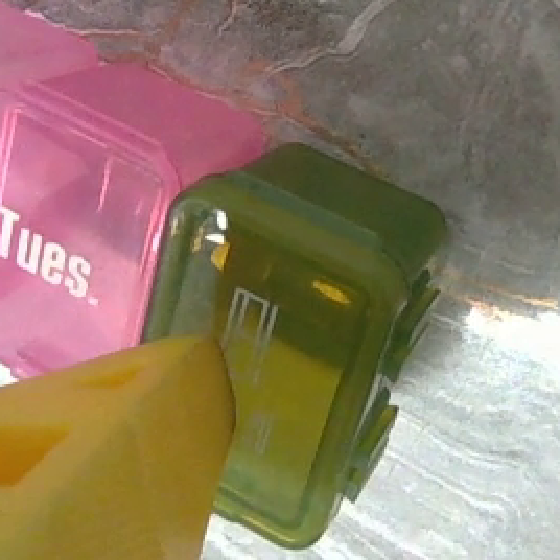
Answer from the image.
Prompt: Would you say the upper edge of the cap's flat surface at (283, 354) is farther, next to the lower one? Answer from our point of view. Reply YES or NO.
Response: NO

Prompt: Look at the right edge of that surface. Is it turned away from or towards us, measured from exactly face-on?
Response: towards

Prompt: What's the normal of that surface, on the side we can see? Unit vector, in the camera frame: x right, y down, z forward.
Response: x=-0.42, y=0.43, z=-0.80

